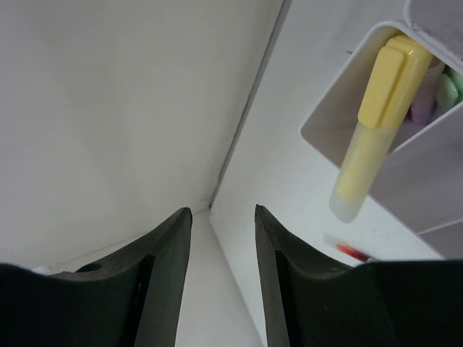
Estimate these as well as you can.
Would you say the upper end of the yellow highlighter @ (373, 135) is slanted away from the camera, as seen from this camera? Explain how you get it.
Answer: Ends: upper (412, 36); lower (340, 220)
Axis, lower to upper (right, down, forward): [0.01, -0.77, -0.64]
Result: No
